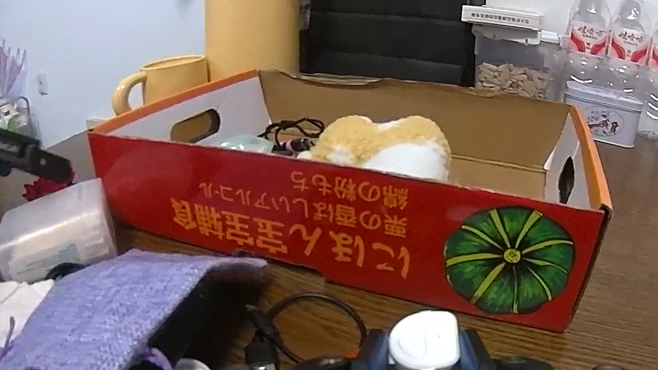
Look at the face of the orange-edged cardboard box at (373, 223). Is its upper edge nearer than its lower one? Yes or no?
Yes.
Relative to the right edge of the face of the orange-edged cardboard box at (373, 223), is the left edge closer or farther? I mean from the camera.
Farther.
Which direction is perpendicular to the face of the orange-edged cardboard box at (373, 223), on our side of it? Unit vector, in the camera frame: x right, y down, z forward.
[-0.43, 0.42, -0.80]
